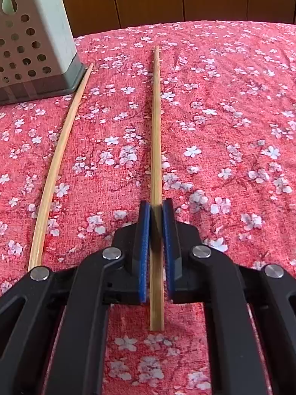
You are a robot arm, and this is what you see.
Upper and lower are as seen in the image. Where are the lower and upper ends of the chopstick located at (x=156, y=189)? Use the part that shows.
(x=156, y=331) and (x=156, y=46)
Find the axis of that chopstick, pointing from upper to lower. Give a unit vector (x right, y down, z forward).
x=-0.02, y=0.88, z=-0.48
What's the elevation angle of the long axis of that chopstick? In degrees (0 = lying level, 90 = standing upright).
0 degrees
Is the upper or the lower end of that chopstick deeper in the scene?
upper
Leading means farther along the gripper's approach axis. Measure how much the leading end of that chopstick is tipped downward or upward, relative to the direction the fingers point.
up by 35 degrees
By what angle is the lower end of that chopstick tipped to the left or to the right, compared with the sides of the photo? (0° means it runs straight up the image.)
0 degrees
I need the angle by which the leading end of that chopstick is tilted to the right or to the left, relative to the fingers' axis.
0 degrees
